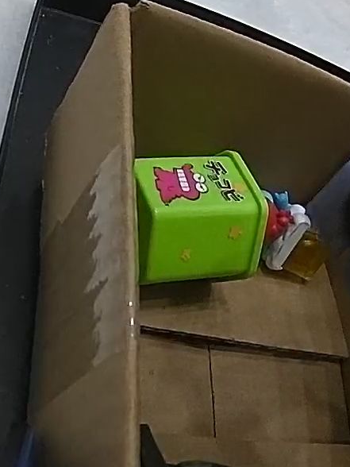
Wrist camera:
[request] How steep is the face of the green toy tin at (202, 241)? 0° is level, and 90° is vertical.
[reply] 60°
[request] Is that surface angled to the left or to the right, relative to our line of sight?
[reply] to the right
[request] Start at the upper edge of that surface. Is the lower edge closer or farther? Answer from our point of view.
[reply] farther
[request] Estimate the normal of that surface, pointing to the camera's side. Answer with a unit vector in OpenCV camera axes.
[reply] x=0.31, y=0.51, z=-0.81
